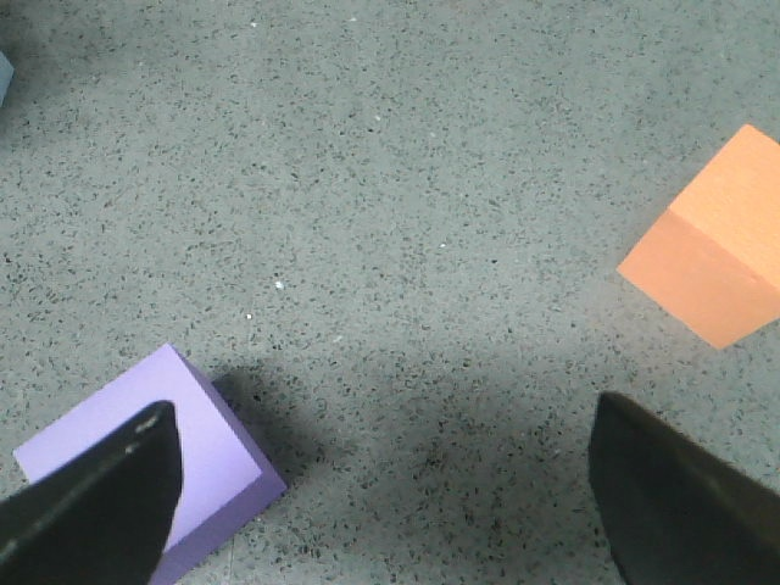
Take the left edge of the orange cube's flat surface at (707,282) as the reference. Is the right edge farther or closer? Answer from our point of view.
Closer
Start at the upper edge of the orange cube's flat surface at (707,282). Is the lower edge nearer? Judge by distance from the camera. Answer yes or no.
No
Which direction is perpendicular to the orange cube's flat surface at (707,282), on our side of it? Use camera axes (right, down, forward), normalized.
(-0.70, 0.66, -0.27)
